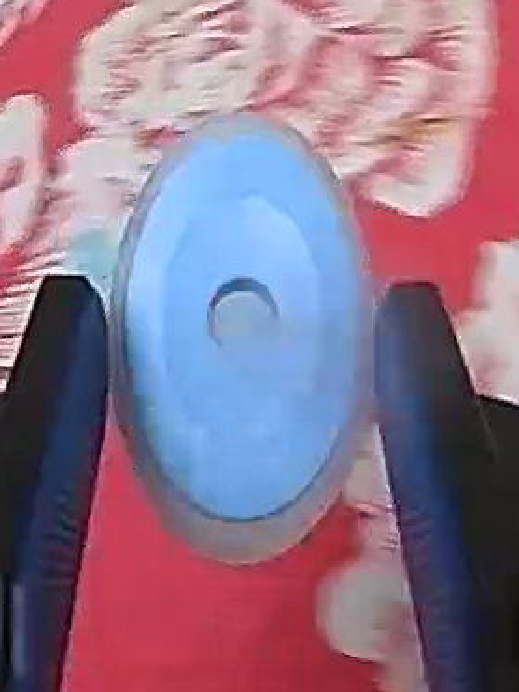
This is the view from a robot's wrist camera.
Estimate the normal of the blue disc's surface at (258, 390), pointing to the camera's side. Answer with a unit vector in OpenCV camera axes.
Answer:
x=0.16, y=-0.18, z=-0.97
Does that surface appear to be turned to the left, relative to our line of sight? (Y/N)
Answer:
N
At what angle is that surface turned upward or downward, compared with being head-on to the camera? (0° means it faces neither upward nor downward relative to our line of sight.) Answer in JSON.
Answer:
{"direction": "up", "degrees": 8}
